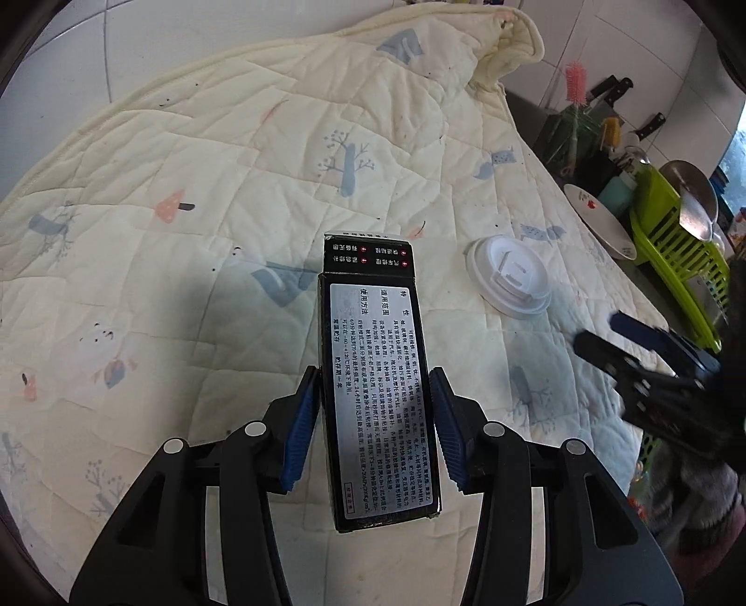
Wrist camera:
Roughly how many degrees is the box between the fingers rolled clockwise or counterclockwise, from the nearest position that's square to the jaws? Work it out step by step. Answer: Ends: upper x=364, y=230; lower x=388, y=529
Axis, lower to upper (right, down, forward): [-0.07, -0.91, 0.41]
Fingers: [0.00, -0.27, 0.96]
Result: 6° counterclockwise
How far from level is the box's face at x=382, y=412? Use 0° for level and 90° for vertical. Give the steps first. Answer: Normal (right, down, forward): [0.22, -0.43, -0.88]
Up: [0.19, -0.53, -0.82]
Result: 7°
